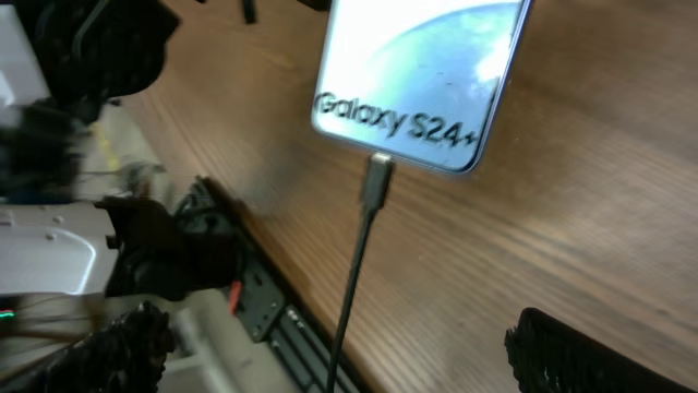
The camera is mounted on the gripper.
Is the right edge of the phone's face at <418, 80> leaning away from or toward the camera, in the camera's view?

Toward

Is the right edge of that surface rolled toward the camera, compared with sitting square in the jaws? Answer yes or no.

Yes

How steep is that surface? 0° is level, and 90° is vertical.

14 degrees

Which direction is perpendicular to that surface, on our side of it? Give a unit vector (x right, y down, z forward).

x=-0.53, y=0.10, z=-0.84

